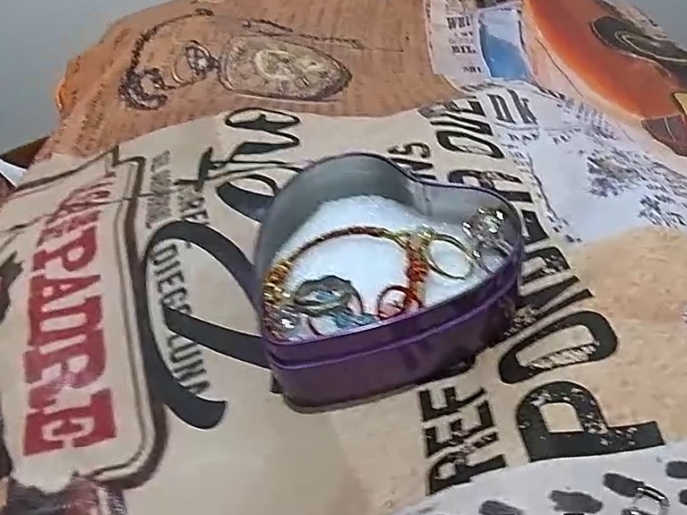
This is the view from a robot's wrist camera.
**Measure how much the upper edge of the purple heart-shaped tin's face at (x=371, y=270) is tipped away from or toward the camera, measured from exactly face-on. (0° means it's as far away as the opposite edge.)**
48 degrees away

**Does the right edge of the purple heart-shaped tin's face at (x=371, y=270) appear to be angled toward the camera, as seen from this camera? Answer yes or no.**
yes

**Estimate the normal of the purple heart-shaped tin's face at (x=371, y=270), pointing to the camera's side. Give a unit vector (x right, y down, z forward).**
x=-0.14, y=-0.75, z=-0.64

